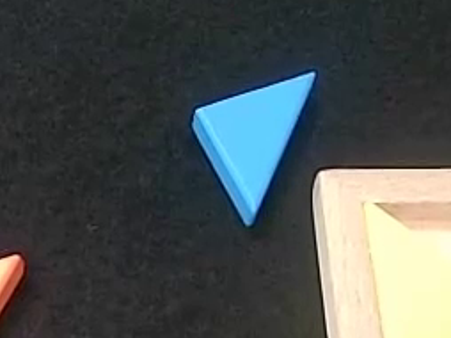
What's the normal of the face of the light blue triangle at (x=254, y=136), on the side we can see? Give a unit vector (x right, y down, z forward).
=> [0.14, -0.58, -0.80]
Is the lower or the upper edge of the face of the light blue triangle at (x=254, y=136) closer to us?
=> the lower edge
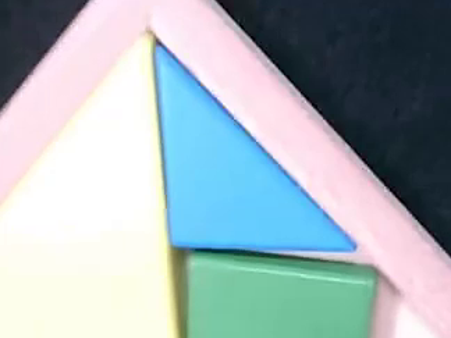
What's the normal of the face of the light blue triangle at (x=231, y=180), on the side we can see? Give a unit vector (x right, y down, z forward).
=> [-0.21, 0.13, -0.97]
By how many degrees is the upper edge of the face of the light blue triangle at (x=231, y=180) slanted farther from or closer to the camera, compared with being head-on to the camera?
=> 9° closer to the camera
